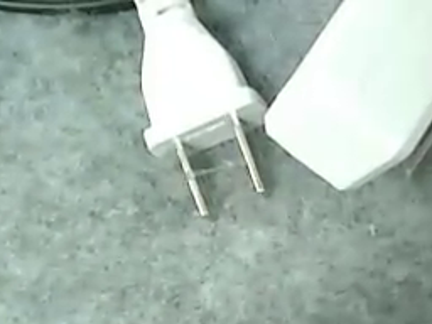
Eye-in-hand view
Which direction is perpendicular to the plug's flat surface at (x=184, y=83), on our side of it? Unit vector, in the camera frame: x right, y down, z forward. (-0.46, -0.05, -0.89)
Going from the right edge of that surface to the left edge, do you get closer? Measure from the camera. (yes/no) No.
